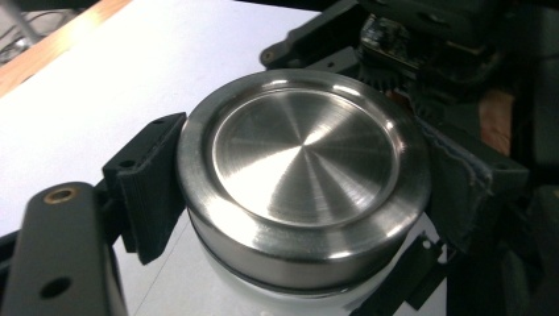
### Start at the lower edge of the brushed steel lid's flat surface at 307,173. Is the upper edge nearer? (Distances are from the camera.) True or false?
False.

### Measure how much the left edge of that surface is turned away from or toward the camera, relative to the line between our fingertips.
0°.

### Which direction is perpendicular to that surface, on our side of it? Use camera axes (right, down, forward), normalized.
[0.00, -0.59, -0.81]

